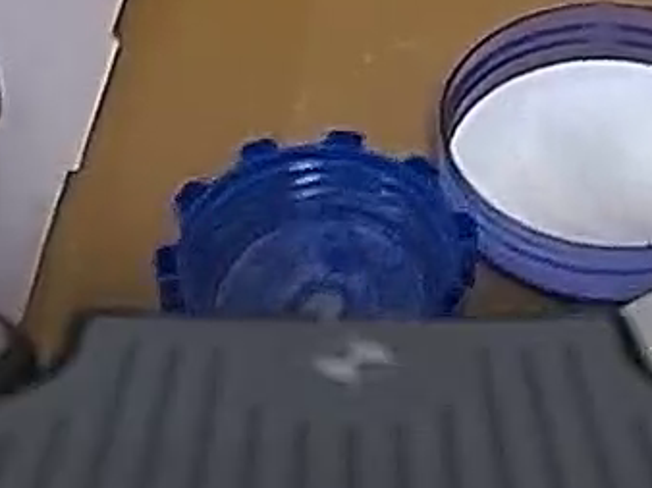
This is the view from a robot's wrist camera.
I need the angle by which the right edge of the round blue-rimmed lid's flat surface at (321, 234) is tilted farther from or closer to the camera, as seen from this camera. 3 degrees closer.
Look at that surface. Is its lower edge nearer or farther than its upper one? Nearer.
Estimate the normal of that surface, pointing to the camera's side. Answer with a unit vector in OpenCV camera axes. [-0.03, -0.56, -0.83]
